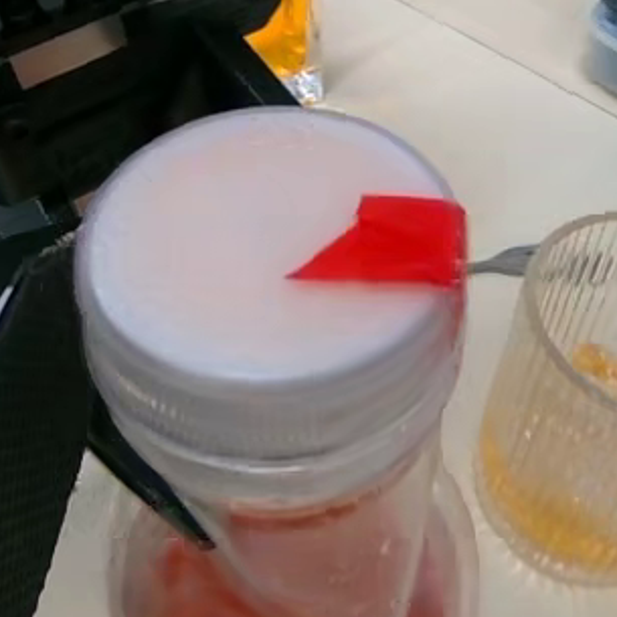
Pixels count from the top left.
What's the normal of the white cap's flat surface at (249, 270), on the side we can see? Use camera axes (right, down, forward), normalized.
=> [0.00, -0.62, -0.78]
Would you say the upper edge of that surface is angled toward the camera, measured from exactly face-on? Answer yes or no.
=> No.
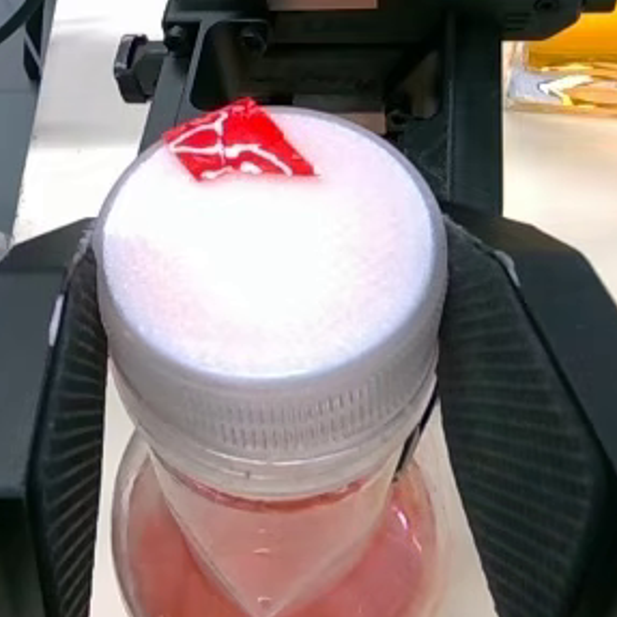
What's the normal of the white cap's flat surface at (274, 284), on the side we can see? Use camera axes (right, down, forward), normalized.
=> [0.01, -0.56, -0.83]
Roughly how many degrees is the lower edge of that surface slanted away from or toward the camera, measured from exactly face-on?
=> 35° toward.
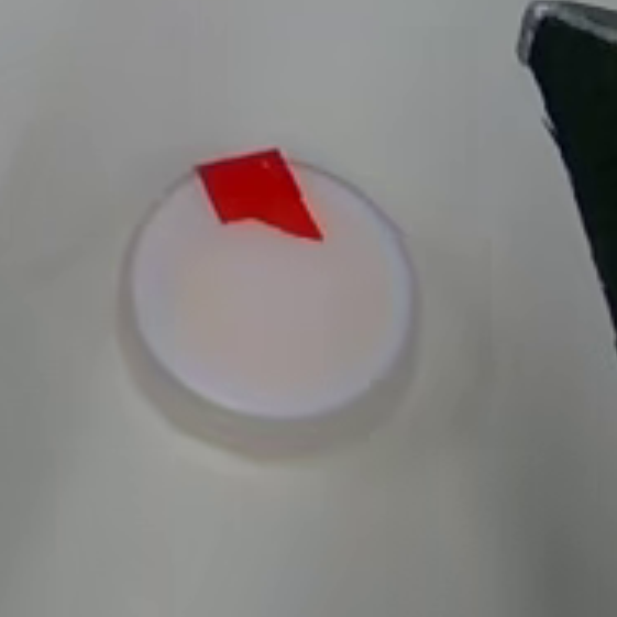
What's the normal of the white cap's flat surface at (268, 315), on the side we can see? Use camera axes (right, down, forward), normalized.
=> [0.12, -0.24, -0.96]
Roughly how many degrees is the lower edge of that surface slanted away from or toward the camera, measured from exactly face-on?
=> 13° toward.
